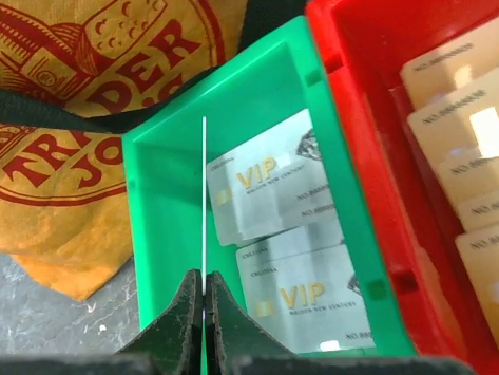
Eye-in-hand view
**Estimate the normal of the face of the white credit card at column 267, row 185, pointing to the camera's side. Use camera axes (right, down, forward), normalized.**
(-0.55, -0.20, -0.81)

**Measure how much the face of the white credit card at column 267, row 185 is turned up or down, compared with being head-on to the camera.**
up by 14°

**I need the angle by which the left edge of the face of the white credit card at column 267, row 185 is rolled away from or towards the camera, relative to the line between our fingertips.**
away by 39°

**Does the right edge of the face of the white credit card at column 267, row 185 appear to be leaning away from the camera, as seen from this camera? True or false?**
false

